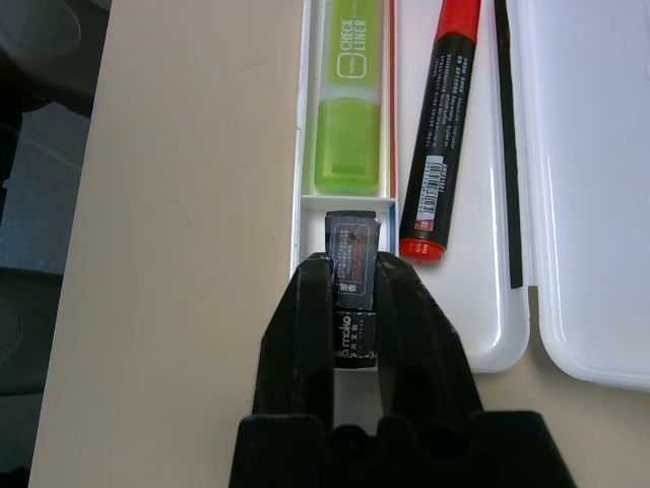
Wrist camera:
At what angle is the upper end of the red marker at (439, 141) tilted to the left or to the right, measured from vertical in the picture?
To the right by 8°
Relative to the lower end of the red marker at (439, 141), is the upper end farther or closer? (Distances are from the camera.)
Farther
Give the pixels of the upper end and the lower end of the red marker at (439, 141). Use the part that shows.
(458, 0) and (421, 261)
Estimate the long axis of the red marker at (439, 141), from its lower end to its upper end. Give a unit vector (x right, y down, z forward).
(0.19, -0.96, 0.20)
